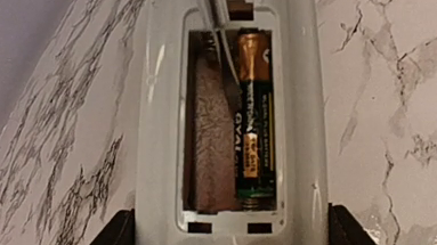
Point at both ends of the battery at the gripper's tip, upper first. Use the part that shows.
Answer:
256,29 and 253,210
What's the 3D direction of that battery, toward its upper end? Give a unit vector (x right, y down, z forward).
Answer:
[0.04, -0.99, 0.15]
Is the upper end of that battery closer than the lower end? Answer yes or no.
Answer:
No.
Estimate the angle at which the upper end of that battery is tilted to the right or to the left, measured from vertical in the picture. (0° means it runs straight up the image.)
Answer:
Right by 1°.
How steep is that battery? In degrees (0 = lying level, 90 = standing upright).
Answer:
15°.
